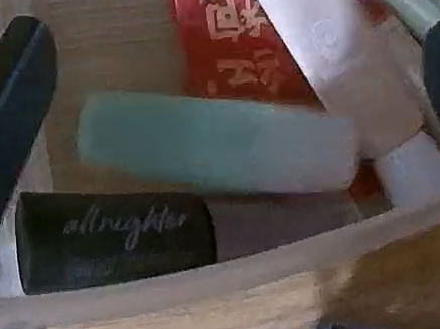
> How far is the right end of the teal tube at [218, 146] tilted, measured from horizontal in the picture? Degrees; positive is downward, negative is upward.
7
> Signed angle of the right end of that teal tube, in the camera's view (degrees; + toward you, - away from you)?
-2
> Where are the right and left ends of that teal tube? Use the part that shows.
[361, 158] and [77, 125]
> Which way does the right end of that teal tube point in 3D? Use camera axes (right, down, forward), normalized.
x=0.99, y=0.12, z=0.04
